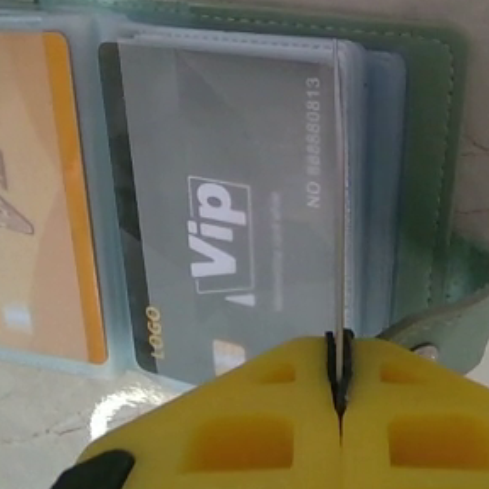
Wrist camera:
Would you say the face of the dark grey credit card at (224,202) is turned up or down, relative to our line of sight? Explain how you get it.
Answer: Normal (right, down, forward): [-0.45, 0.46, -0.77]
Result: Down.
